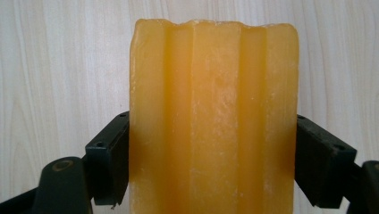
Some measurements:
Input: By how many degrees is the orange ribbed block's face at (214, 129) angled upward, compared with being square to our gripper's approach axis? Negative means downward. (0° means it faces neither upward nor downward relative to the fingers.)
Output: 15
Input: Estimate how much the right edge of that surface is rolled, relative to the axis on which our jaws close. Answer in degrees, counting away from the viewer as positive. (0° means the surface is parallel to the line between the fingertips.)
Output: -1
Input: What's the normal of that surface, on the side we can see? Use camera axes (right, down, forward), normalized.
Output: (-0.01, 0.04, -1.00)
